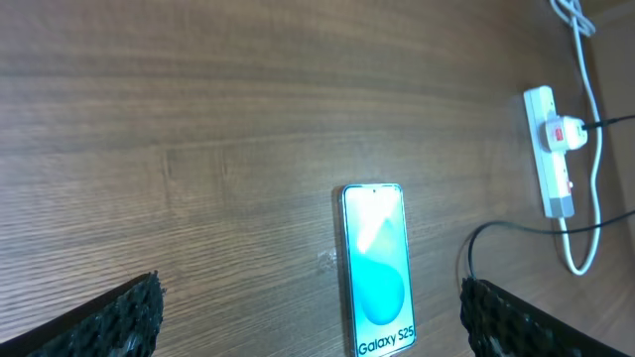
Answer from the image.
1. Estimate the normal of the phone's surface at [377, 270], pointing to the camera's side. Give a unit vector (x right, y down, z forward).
x=0.51, y=-0.14, z=-0.85
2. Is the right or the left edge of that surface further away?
right
